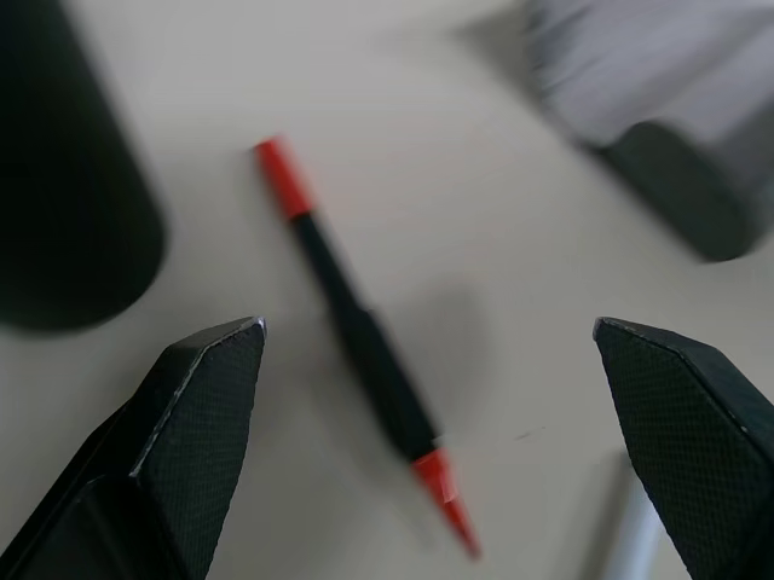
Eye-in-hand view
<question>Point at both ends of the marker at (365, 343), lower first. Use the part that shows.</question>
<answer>(477, 557) and (261, 142)</answer>
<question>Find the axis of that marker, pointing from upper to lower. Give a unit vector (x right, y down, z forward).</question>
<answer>x=0.46, y=0.83, z=-0.32</answer>
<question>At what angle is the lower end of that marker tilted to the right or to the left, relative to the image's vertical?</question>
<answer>Right by 28°</answer>
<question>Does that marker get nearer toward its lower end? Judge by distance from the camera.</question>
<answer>Yes</answer>
